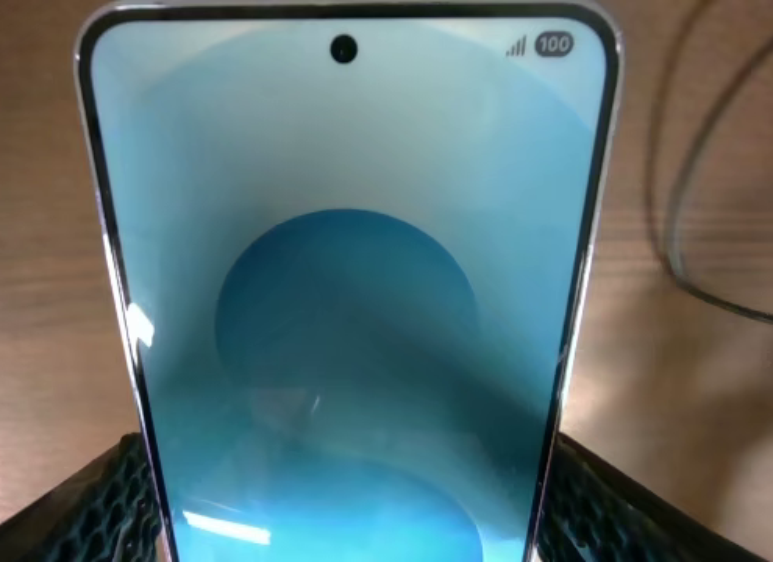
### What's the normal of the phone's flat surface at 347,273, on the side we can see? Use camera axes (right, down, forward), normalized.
x=0.05, y=0.34, z=-0.94

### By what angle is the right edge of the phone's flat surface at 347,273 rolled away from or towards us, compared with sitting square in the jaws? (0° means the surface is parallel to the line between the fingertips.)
1° towards

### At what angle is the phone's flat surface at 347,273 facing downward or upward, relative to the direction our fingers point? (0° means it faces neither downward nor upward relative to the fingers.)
6° up

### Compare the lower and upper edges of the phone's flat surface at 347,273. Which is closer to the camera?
upper

